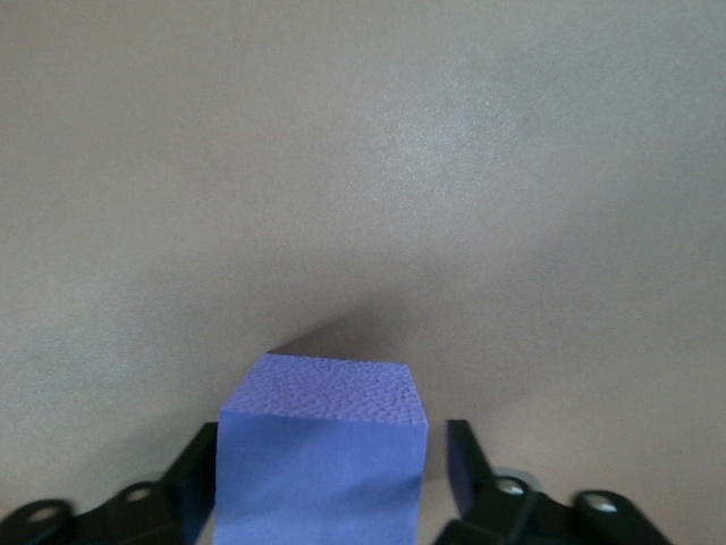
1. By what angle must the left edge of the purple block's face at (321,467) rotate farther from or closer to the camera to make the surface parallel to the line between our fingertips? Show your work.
Normal (right, down, forward): [0.01, -0.01, -1.00]
Line between the fingertips: [1.00, -0.01, 0.00]
Result: 0°
